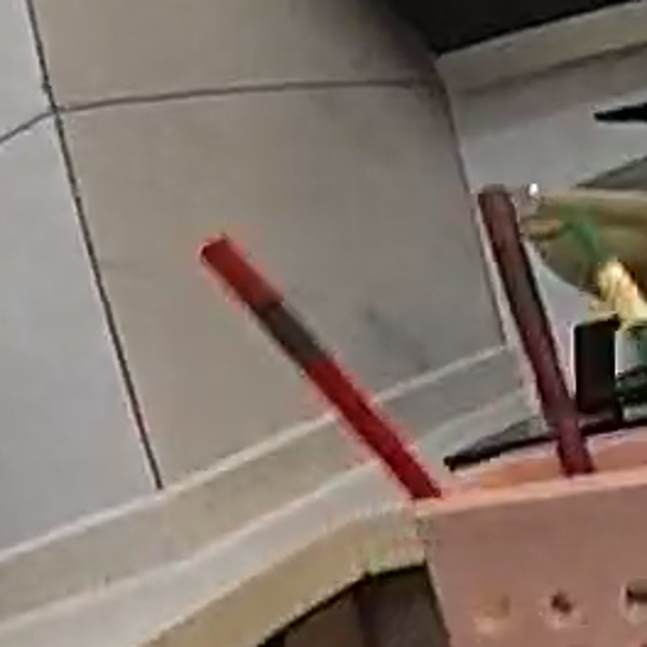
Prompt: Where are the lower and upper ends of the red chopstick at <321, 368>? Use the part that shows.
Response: <433, 501> and <208, 239>

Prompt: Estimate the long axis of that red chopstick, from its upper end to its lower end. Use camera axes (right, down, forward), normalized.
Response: [0.63, 0.77, -0.10]

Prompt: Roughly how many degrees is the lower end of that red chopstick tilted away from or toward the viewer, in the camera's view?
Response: Toward the viewer by 4°

